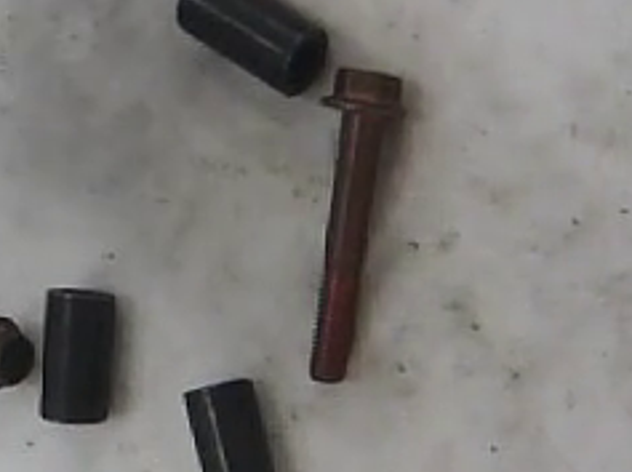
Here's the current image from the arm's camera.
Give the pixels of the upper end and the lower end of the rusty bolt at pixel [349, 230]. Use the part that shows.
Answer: [372, 71] and [328, 383]
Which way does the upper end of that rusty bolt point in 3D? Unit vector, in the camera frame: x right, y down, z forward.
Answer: x=0.13, y=-0.98, z=-0.13
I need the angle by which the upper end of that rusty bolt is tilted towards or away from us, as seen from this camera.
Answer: towards us by 7°
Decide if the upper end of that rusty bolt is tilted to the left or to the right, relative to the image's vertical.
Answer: to the right
